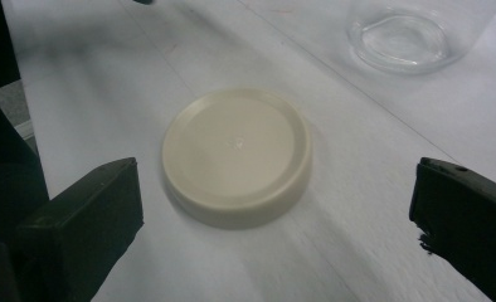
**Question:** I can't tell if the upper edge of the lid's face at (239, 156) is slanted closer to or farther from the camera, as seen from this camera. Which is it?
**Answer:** farther

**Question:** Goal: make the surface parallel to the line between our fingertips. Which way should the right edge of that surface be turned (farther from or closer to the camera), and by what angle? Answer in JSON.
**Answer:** {"turn": "farther", "degrees": 6}

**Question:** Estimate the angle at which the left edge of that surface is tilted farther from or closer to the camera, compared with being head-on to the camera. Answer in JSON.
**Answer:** {"direction": "farther", "degrees": 8}

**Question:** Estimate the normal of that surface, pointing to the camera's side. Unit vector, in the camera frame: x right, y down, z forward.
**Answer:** x=-0.10, y=-0.54, z=-0.83

